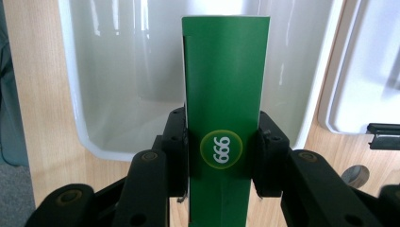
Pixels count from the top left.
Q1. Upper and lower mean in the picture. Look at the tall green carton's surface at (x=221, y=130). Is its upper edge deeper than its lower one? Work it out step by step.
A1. Normal (right, down, forward): x=0.02, y=0.29, z=-0.96
Result: No

